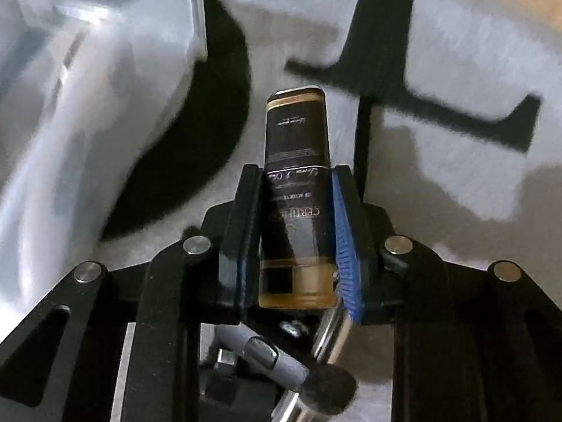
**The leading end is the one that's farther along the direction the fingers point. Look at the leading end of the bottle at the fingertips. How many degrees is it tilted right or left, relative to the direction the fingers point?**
0 degrees

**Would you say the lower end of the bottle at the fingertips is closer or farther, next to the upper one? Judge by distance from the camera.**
Closer

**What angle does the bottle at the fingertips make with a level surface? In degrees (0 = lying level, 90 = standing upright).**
3 degrees

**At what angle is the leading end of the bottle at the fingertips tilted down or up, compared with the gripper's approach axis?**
Up by 36 degrees

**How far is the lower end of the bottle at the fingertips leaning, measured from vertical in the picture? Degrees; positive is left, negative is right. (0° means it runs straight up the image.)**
0

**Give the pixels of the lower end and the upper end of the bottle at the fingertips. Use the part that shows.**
(296, 309) and (295, 87)

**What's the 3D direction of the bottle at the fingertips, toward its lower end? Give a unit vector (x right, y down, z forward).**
x=-0.01, y=0.94, z=-0.33

